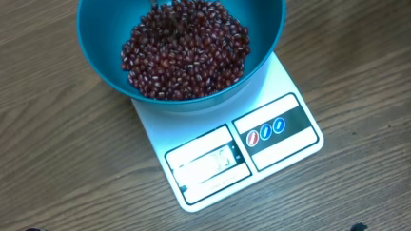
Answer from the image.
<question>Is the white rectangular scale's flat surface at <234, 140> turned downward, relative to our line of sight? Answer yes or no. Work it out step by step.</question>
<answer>Normal (right, down, forward): x=-0.01, y=-0.25, z=-0.97
Result: no</answer>
